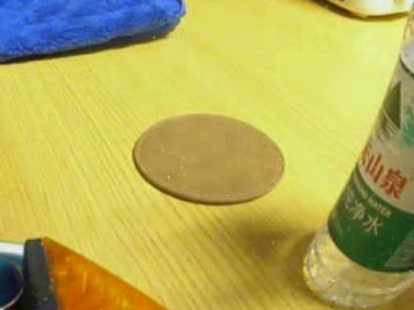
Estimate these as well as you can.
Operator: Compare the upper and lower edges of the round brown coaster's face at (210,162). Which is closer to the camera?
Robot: The lower edge
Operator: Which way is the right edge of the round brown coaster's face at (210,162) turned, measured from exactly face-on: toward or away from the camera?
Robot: Away from the camera
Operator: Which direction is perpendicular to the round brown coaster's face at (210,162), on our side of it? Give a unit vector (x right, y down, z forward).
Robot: [0.16, -0.80, -0.58]
